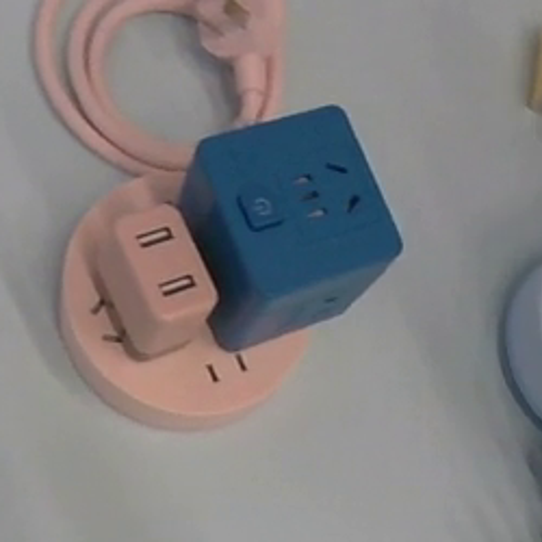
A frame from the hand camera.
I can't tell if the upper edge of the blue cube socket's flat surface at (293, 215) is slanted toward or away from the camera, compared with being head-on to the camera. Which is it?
away
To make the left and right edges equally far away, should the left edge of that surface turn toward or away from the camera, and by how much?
turn it 19 degrees away from the camera
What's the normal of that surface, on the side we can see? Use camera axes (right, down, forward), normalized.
x=0.26, y=-0.40, z=-0.88
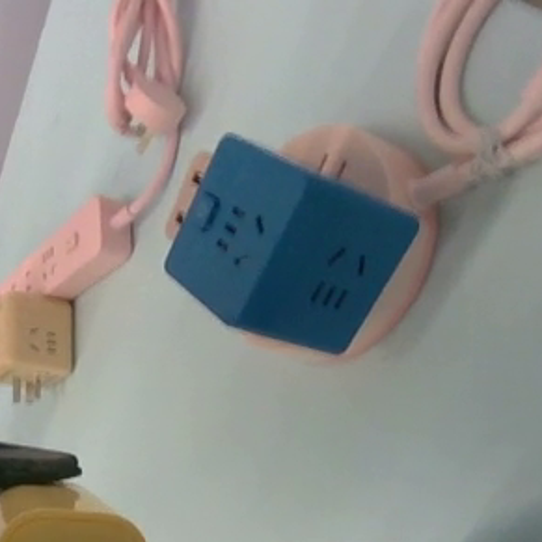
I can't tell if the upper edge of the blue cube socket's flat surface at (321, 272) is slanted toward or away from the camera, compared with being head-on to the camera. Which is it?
toward
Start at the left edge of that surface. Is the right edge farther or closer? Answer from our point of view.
farther
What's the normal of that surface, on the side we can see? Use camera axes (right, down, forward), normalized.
x=0.57, y=0.39, z=-0.73
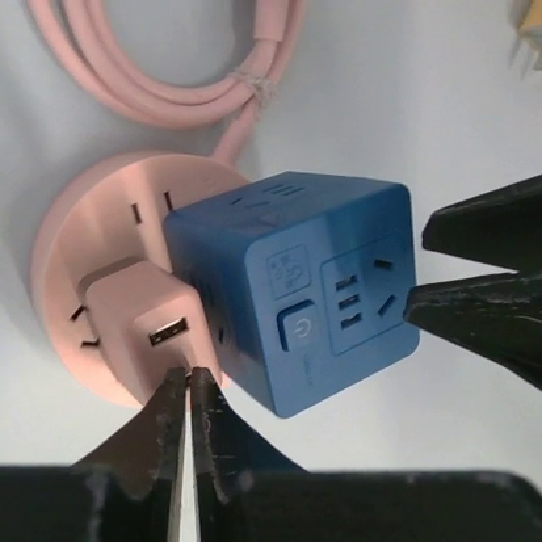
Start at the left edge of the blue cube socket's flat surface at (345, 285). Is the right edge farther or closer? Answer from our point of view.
farther
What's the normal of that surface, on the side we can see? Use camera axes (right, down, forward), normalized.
x=0.54, y=0.19, z=-0.82
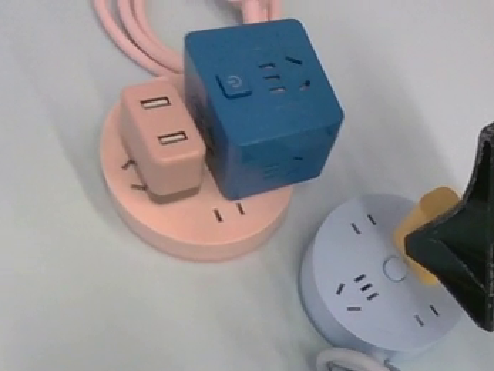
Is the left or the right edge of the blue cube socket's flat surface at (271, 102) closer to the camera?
left
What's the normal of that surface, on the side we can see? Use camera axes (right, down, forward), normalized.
x=0.10, y=-0.43, z=-0.90
